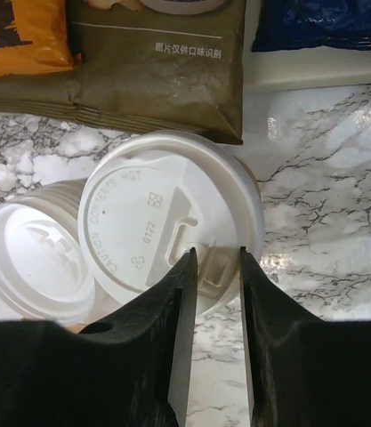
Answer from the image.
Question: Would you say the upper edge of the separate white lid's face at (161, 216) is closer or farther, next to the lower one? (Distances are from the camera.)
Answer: closer

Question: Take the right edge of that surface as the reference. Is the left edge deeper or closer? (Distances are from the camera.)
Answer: deeper

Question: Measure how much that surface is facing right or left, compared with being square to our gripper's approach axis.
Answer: left by 18°

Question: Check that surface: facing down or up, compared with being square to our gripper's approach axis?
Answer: up

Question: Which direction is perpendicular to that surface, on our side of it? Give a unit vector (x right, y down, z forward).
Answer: x=-0.38, y=0.23, z=-0.89

